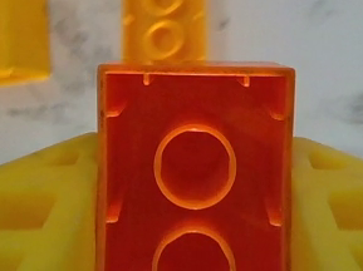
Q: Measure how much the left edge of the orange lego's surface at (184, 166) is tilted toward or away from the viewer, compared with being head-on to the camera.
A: Away from the viewer by 4 degrees
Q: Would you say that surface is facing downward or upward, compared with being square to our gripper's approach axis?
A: Upward
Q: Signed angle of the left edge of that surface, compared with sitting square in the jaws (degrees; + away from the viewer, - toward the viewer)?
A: 3
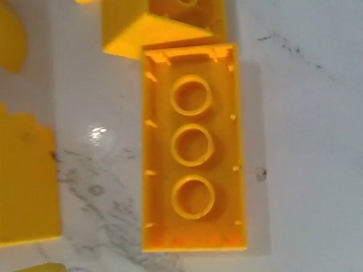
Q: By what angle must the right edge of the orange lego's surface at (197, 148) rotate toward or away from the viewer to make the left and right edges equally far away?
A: Turn it away from the viewer by 15 degrees
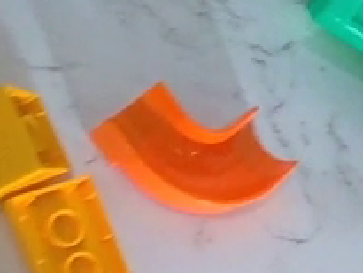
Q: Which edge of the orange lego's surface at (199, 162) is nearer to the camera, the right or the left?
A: The left edge
